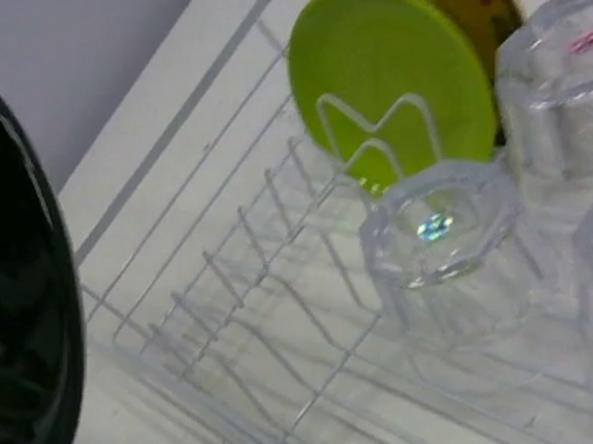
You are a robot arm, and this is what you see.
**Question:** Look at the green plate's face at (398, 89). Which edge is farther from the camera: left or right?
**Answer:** Left

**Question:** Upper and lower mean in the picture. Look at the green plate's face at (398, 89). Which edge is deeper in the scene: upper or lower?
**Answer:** Lower

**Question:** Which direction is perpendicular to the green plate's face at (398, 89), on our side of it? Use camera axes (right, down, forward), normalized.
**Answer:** (-0.70, 0.50, -0.51)

